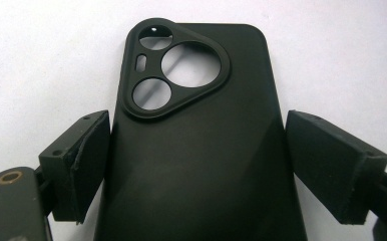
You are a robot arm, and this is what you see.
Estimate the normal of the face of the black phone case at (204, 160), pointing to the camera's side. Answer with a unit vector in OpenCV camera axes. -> (0.08, -0.42, -0.91)
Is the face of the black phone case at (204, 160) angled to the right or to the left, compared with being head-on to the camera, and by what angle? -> Right by 7 deg.
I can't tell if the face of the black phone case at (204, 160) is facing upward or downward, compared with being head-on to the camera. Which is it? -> Up.
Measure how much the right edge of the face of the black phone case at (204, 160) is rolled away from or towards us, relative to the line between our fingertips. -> 0 deg.
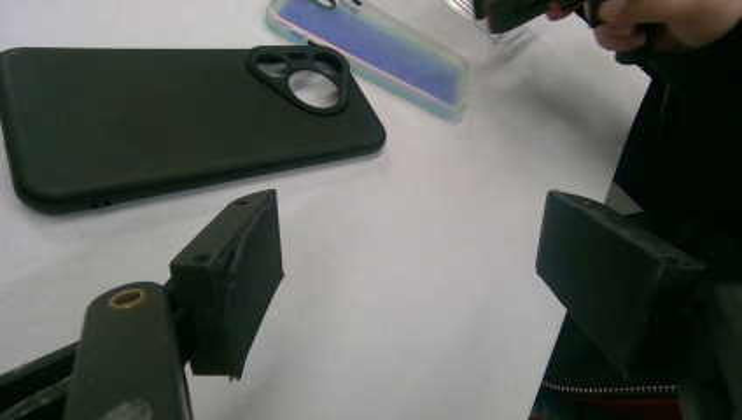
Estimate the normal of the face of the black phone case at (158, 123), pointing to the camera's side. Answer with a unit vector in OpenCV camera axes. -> (0.40, -0.47, -0.79)
